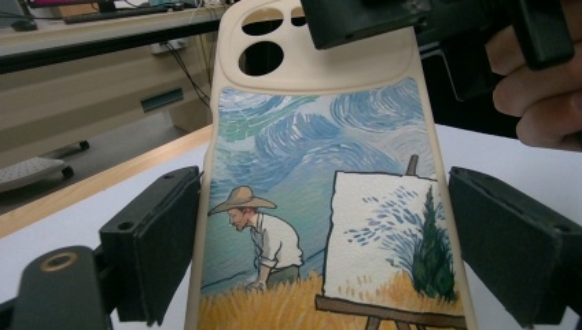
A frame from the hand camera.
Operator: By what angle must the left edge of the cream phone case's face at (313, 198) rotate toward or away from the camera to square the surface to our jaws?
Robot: Turn it 2° toward the camera
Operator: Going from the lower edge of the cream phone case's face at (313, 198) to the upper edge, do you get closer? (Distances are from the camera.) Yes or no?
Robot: No
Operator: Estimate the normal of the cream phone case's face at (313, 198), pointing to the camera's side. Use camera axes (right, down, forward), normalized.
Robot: [-0.04, -0.40, -0.92]
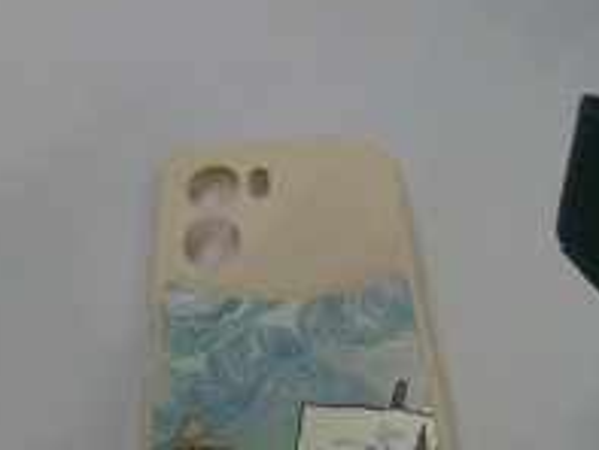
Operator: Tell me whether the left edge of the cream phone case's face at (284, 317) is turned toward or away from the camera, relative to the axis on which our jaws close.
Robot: Away
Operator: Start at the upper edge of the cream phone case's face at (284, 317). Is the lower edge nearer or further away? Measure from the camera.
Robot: Nearer
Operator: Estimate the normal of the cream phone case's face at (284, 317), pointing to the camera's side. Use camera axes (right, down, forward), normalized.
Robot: [-0.01, -0.54, -0.84]
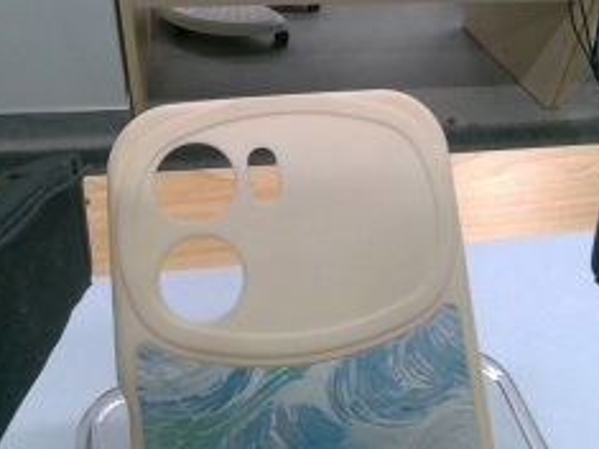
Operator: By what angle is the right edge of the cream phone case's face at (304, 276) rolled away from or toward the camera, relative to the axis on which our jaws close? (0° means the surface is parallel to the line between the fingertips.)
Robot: 7° away
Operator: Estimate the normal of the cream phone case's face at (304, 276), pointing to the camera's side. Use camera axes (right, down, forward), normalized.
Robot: [0.15, -0.08, -0.99]
